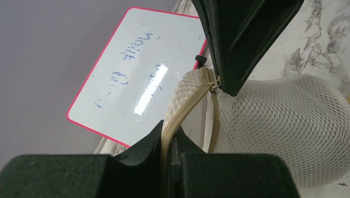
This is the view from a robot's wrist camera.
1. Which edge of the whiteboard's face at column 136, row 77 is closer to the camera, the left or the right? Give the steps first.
Normal (right, down, forward): [-0.18, -0.36, -0.92]
Result: Right
